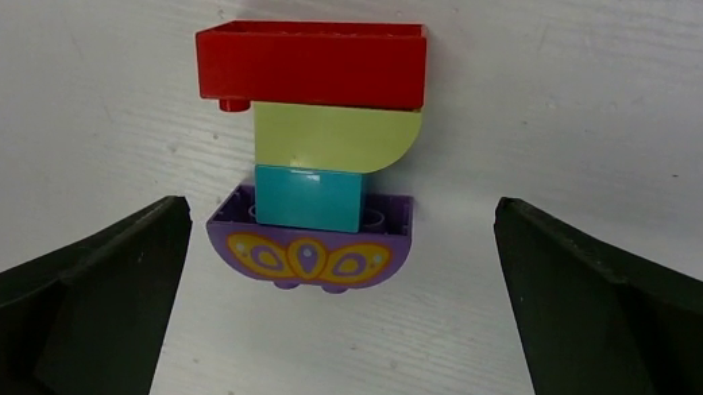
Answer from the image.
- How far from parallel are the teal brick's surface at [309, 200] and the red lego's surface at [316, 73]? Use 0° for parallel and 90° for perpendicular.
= 1 degree
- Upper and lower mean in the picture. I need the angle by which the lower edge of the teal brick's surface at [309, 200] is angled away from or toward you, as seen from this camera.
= 24 degrees away from me
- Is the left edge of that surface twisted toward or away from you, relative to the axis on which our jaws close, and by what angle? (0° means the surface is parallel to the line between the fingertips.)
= 7 degrees away from me
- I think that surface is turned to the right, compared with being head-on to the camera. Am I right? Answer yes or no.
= no
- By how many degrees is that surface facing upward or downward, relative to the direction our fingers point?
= 32 degrees upward
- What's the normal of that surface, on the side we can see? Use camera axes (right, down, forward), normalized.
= (-0.11, 0.40, -0.91)
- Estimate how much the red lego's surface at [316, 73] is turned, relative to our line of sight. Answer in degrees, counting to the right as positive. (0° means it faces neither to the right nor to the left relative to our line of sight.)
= -10
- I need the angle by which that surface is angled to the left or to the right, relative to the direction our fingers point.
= 8 degrees to the left
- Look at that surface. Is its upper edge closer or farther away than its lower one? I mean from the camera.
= closer
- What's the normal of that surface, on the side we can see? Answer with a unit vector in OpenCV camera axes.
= (-0.12, 0.38, -0.92)
